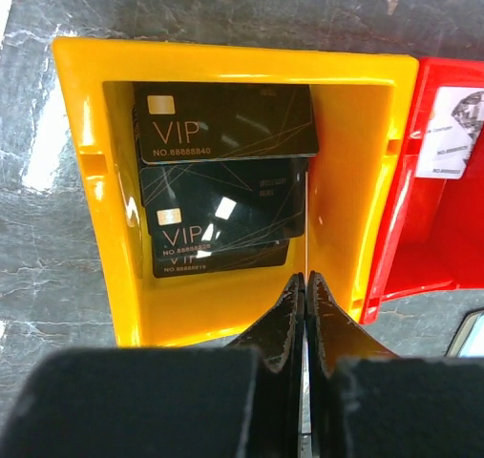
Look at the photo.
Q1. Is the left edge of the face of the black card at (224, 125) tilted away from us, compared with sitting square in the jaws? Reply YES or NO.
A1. NO

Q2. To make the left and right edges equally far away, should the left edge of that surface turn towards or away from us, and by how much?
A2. Turn it 10° away from us.

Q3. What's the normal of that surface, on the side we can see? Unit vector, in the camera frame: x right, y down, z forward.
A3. x=0.20, y=-0.06, z=-0.98

